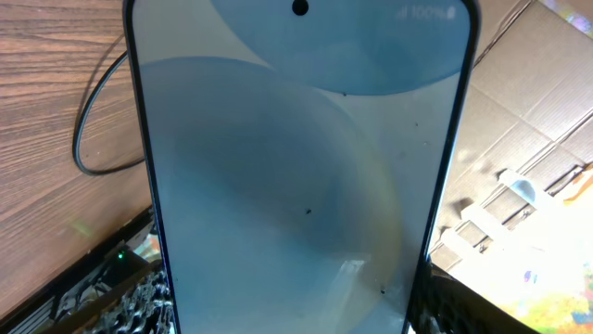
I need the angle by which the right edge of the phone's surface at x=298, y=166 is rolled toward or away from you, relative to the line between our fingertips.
2° toward
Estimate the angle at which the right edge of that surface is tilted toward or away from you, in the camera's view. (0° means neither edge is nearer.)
2° toward
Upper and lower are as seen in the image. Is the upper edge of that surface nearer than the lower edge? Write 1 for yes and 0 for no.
1
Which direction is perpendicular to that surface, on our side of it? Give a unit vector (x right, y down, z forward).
(-0.03, 0.34, -0.94)
